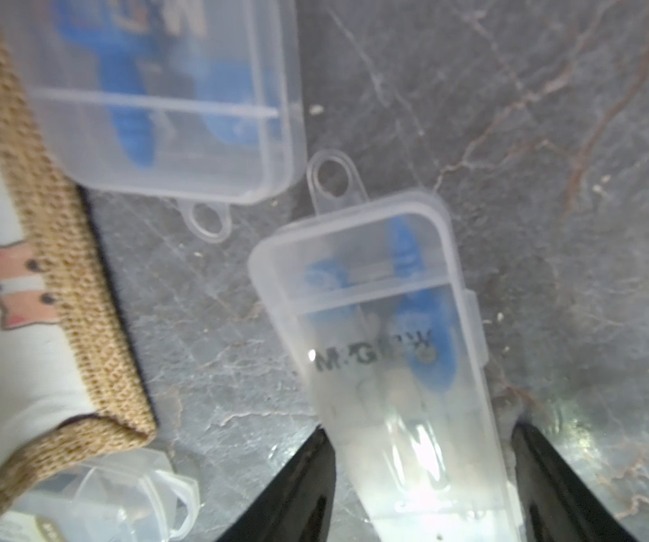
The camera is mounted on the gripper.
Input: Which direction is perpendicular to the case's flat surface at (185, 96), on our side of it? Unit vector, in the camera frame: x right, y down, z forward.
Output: (-0.36, 0.41, -0.84)
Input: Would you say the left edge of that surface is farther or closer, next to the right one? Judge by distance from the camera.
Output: Farther.
